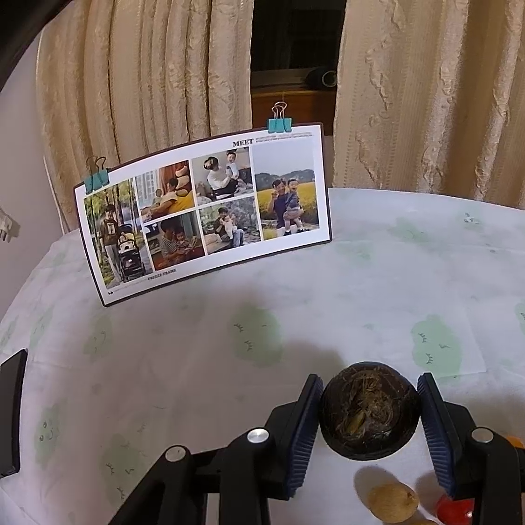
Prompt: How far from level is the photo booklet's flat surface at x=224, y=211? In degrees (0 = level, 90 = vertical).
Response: 72 degrees

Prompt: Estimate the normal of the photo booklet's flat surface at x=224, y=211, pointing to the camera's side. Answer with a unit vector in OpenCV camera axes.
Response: (0.14, 0.27, -0.95)

